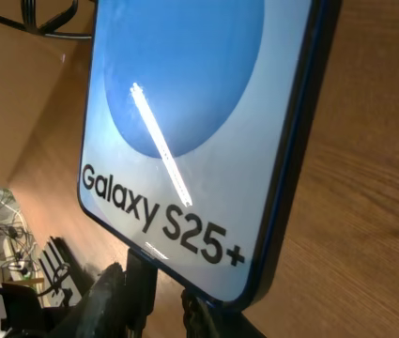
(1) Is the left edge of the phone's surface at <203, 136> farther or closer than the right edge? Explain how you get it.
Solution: Normal (right, down, forward): x=-0.61, y=0.01, z=-0.79
Result: farther
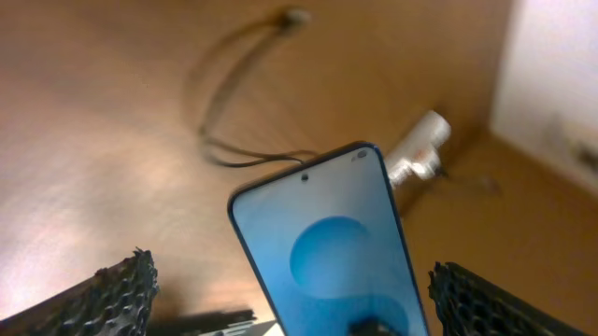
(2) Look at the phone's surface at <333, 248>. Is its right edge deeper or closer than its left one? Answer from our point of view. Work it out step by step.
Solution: Normal (right, down, forward): x=0.19, y=0.22, z=-0.96
Result: deeper
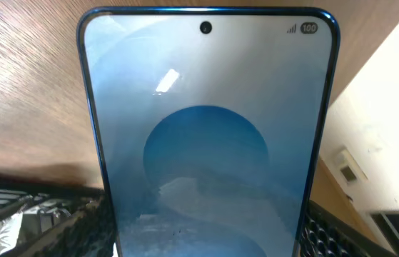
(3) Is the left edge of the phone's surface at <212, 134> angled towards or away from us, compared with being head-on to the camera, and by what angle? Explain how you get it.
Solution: Normal (right, down, forward): x=-0.05, y=0.33, z=-0.94
Result: 0°
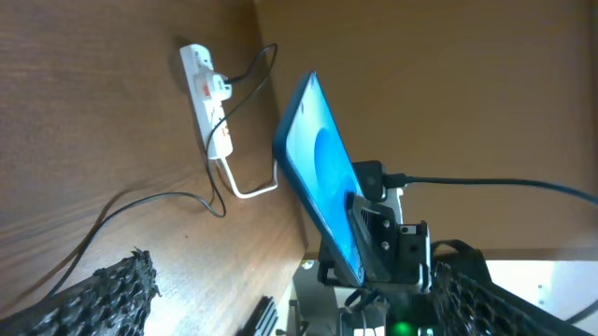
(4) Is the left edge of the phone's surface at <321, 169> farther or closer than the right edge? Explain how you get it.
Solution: Normal (right, down, forward): x=0.89, y=-0.10, z=-0.45
Result: closer
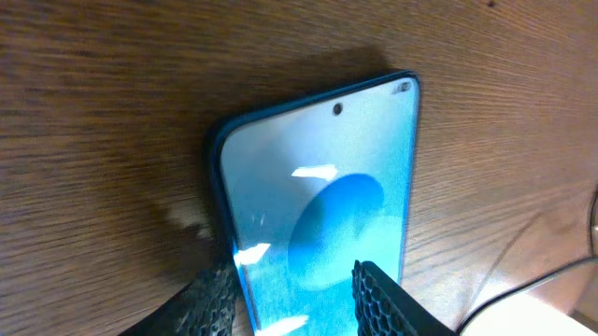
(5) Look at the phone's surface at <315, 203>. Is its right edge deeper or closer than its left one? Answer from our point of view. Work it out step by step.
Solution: Normal (right, down, forward): x=0.53, y=0.33, z=-0.78
Result: deeper
